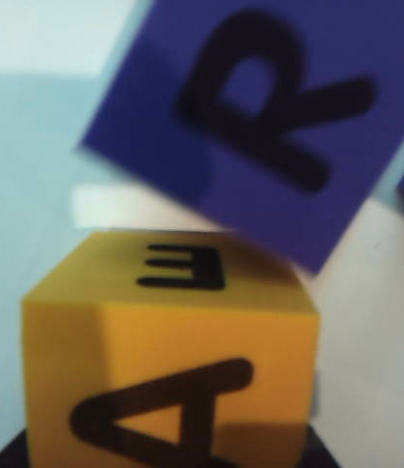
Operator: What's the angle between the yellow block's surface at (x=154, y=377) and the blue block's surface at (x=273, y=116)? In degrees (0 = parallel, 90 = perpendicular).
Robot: 6°.
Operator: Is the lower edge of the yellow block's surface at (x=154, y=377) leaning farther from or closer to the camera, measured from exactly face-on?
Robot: Farther from the camera.
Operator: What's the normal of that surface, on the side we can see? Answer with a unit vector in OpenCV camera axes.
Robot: (0.03, 0.27, -0.96)
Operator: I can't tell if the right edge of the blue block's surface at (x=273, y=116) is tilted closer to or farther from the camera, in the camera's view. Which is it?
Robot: Farther from the camera.
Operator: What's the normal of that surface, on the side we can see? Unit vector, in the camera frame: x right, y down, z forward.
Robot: (0.13, 0.24, -0.96)
